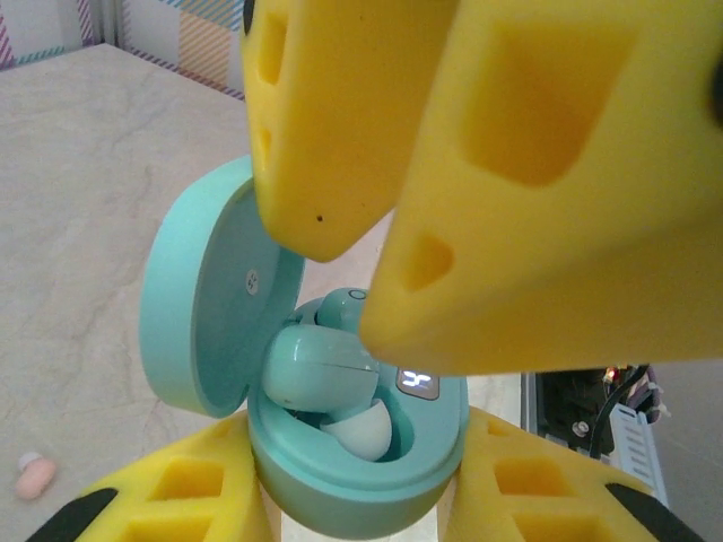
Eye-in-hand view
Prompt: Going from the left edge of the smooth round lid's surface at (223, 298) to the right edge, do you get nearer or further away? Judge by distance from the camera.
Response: further away

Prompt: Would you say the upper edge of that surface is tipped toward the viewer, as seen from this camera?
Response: yep

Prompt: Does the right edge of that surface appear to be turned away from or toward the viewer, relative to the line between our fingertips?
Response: away

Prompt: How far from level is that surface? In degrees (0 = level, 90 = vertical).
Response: 73 degrees

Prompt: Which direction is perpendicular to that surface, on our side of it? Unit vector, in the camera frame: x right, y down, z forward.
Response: [0.99, 0.11, -0.11]

